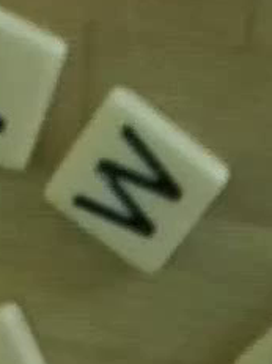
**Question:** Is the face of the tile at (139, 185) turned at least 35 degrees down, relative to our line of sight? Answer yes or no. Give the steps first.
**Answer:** Normal (right, down, forward): (-0.25, 0.31, -0.92)
Result: No.

